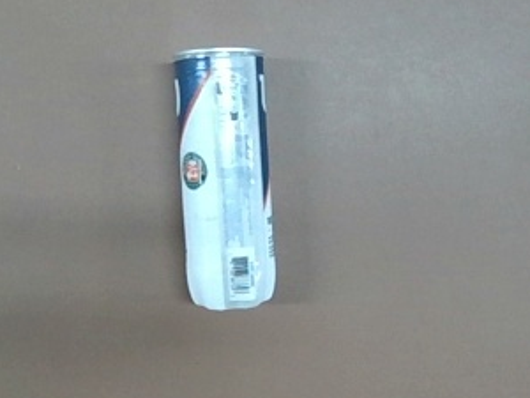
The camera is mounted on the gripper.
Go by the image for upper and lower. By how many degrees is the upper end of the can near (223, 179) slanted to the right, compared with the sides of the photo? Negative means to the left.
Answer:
-4
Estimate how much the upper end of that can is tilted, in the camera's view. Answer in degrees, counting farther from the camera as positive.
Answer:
-2
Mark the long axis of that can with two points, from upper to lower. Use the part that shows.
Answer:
(214, 48) and (232, 308)
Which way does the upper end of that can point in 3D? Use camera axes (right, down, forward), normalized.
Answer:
[-0.06, -1.00, -0.07]
